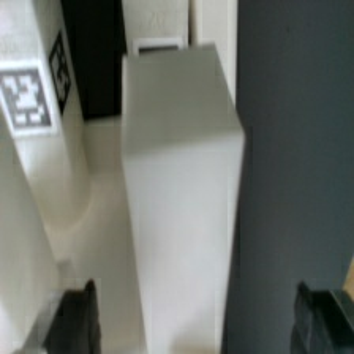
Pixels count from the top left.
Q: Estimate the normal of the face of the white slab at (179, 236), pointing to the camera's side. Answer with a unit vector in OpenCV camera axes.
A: [0.12, 0.66, -0.74]
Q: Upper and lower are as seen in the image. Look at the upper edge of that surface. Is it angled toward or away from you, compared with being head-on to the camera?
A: Toward.
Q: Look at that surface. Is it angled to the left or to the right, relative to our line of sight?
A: Right.
